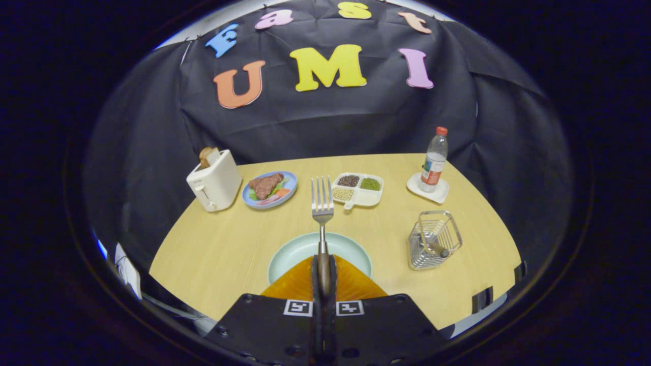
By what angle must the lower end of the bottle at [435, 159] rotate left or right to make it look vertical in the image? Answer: Turn it right by 15 degrees
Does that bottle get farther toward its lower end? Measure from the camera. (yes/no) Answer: Yes
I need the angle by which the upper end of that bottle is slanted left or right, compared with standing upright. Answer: Right by 2 degrees
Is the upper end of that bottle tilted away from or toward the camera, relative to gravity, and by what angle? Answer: Away from the camera by 7 degrees
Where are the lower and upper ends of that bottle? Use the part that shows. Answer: [425, 191] and [442, 127]
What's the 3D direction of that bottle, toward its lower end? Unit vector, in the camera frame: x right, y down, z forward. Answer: (0.01, 0.87, 0.49)
